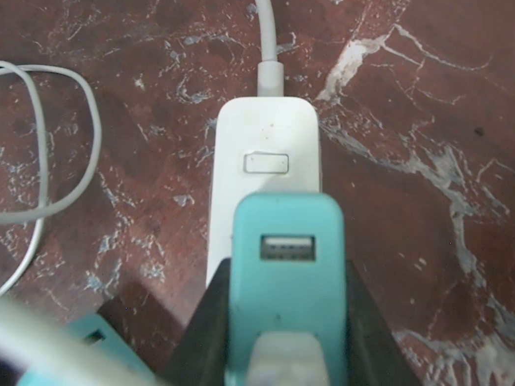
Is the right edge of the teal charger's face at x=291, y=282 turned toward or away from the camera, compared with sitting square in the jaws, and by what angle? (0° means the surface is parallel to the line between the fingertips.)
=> 1° toward
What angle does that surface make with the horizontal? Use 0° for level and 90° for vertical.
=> 5°
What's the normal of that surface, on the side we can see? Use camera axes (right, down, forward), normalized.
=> (-0.09, -0.01, -1.00)
